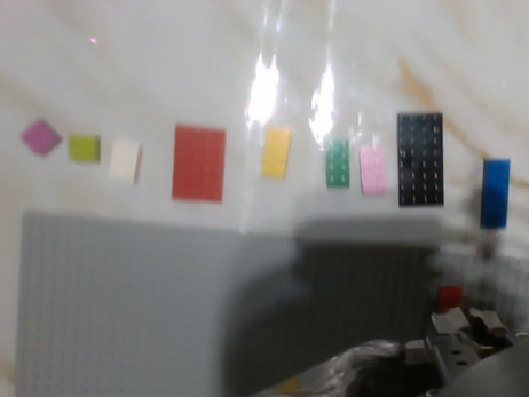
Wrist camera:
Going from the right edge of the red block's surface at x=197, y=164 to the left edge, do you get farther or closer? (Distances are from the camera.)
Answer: Farther
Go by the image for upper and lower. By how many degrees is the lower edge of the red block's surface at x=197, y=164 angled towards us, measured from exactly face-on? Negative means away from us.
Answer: 0
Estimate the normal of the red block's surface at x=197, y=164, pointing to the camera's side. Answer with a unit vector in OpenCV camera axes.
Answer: [-0.09, 0.07, -0.99]
